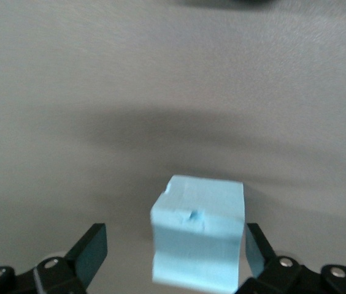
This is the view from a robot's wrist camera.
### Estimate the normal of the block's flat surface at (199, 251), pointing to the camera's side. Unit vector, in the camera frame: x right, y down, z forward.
[-0.22, 0.25, -0.94]

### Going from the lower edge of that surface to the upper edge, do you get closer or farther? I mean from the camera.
closer

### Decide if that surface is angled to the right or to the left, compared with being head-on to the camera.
to the left

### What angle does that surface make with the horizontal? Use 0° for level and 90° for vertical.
0°

